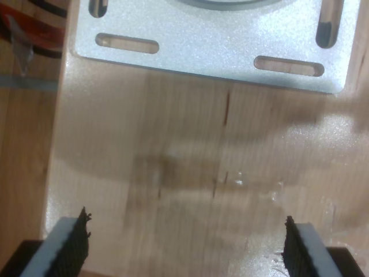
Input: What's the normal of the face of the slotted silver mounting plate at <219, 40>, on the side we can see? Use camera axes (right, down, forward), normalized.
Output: [-0.11, 0.12, -0.99]
